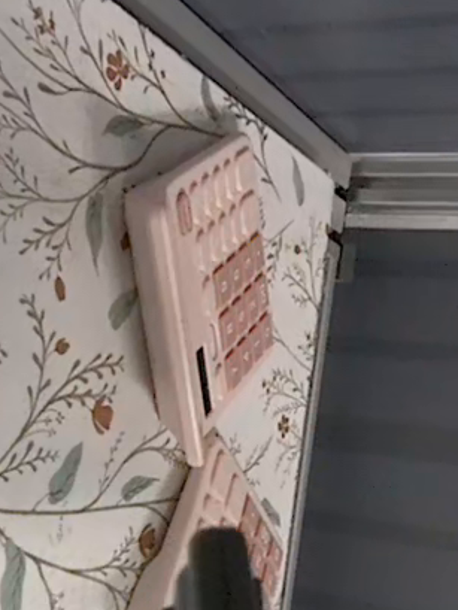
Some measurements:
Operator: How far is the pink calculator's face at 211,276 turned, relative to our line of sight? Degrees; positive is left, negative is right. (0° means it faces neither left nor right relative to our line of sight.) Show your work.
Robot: Normal (right, down, forward): [0.90, 0.02, -0.43]
Result: -64
